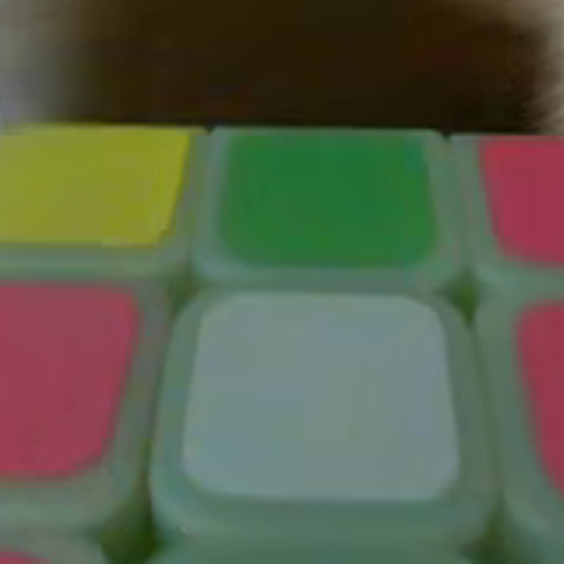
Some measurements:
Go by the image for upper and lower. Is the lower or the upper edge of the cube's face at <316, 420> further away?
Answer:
Upper
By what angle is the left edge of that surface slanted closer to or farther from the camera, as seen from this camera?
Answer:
Closer by 1 degree
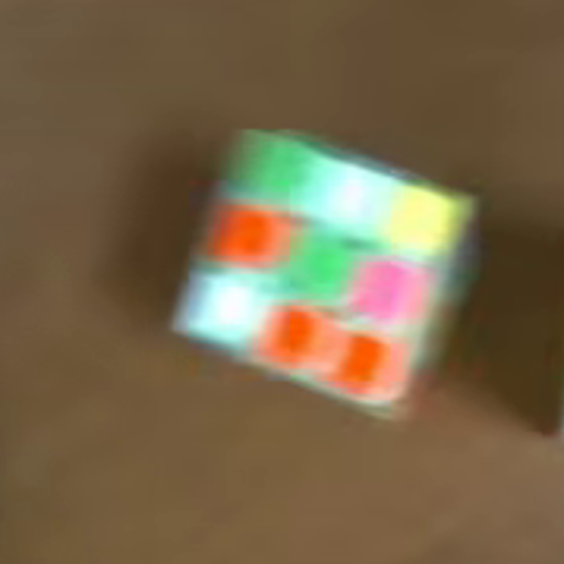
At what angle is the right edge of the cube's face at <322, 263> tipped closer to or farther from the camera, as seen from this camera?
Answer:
Closer by 9 degrees
